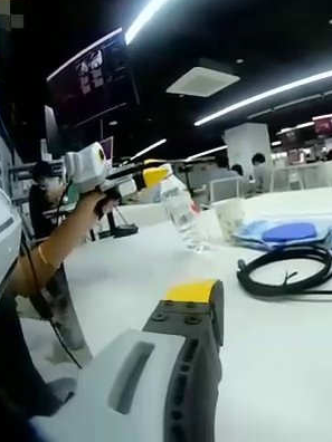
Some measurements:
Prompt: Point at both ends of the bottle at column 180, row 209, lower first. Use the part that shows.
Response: column 203, row 250 and column 160, row 166

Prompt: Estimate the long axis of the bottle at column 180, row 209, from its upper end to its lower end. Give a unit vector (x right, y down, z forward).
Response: [0.47, 0.88, 0.10]

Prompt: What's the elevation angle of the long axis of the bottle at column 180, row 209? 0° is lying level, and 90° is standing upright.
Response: 73 degrees

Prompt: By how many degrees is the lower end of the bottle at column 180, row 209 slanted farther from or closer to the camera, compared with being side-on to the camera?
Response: 5 degrees farther from the camera

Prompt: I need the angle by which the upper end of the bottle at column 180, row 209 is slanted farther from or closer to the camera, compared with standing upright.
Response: 0 degrees

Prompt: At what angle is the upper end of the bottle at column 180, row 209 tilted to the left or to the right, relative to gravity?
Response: 17 degrees to the left

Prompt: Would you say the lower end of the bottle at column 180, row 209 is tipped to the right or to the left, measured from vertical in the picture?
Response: to the right

